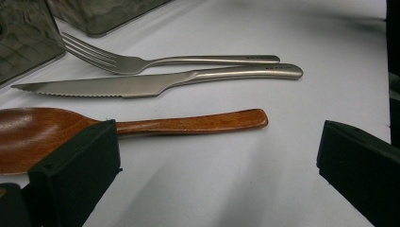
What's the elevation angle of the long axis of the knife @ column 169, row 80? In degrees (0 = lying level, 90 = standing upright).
0°

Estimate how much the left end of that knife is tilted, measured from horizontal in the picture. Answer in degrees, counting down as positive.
6

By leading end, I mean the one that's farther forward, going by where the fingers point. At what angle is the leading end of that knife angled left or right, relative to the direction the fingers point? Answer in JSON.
{"direction": "right", "degrees": 72}

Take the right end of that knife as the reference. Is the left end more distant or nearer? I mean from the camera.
nearer

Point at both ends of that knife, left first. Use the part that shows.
column 13, row 96 and column 302, row 67

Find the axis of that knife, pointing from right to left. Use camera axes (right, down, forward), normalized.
(-0.95, 0.14, -0.28)

